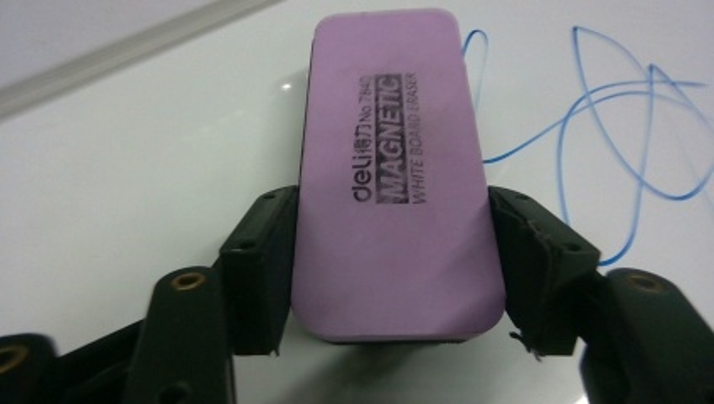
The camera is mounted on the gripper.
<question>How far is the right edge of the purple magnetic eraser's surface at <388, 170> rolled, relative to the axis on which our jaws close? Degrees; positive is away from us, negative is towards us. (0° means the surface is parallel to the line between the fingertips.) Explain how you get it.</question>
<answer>Normal (right, down, forward): [-0.04, -0.39, -0.92]
Line between the fingertips: [1.00, 0.00, 0.00]
Result: -3</answer>
